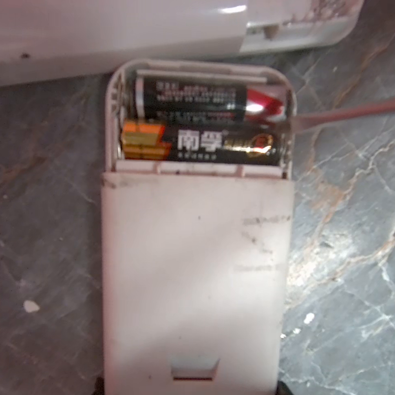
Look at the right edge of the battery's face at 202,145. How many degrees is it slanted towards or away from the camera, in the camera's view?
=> Away from the camera by 5 degrees
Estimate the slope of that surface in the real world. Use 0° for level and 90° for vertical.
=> 4 degrees
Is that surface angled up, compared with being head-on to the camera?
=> Yes
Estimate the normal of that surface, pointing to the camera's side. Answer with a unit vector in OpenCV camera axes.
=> x=0.08, y=-0.07, z=-0.99
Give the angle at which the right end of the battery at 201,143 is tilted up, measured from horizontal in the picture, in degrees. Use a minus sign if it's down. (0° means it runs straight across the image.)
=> -4
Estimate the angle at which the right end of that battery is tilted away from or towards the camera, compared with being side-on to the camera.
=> Away from the camera by 4 degrees
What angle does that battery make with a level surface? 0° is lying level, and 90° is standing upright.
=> 1 degree
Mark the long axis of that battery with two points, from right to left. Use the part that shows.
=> 283,149 and 120,138
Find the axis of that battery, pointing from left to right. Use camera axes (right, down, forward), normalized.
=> x=1.00, y=0.06, z=0.07
